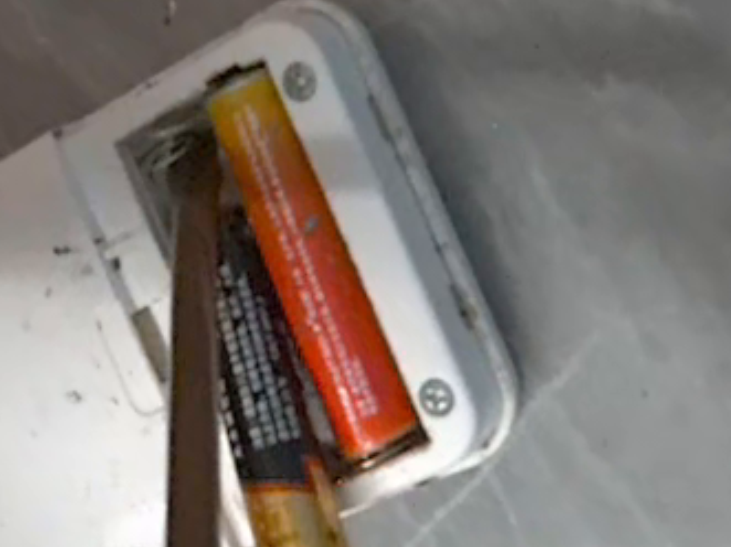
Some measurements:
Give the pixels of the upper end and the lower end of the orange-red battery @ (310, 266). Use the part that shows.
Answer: (230, 78) and (388, 454)
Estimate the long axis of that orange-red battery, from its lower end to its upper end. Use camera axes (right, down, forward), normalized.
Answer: [-0.41, -0.91, 0.06]
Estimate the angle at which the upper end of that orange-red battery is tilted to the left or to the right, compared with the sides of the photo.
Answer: to the left by 23 degrees
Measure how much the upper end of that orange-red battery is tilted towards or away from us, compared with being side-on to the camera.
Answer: away from us by 5 degrees
